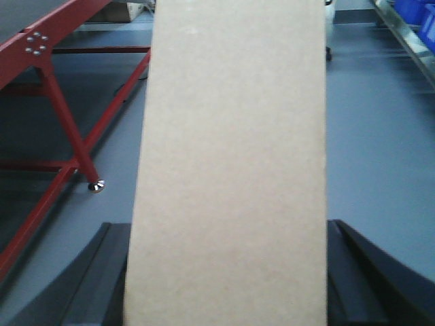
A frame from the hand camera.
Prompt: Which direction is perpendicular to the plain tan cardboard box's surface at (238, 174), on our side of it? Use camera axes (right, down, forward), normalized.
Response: [-0.04, -0.16, -0.99]

